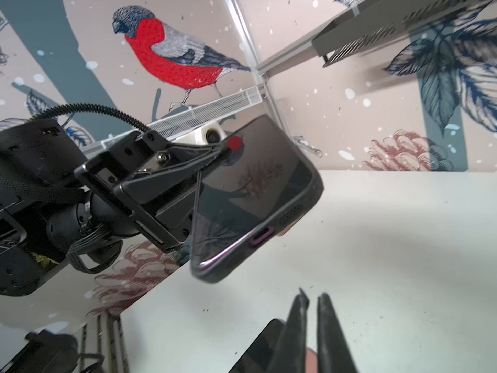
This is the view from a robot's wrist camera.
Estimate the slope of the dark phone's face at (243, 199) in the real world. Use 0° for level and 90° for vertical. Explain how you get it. Normal (right, down, forward): [-0.58, -0.69, -0.43]
Up: [-0.43, -0.86, -0.29]
Result: 15°.
